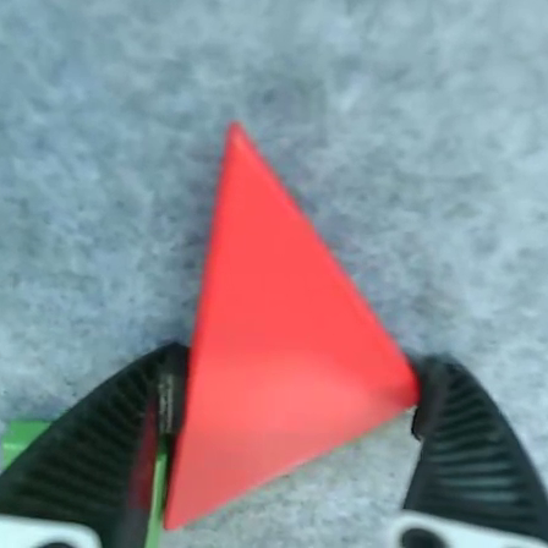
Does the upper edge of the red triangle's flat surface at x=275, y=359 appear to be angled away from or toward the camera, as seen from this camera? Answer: toward the camera
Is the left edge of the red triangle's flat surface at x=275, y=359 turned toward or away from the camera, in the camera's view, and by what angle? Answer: toward the camera by 4°
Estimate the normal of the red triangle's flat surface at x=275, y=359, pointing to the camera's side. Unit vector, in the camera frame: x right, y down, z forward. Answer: (0.06, 0.46, -0.89)
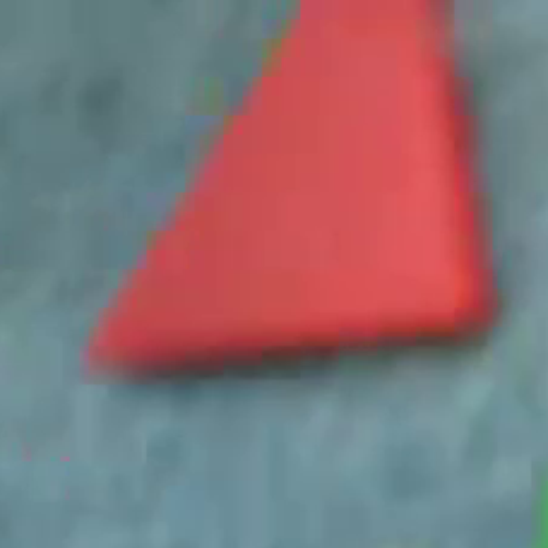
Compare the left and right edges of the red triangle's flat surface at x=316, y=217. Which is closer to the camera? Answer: the right edge
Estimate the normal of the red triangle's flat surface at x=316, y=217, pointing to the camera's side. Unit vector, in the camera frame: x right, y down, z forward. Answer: (-0.58, -0.14, -0.80)
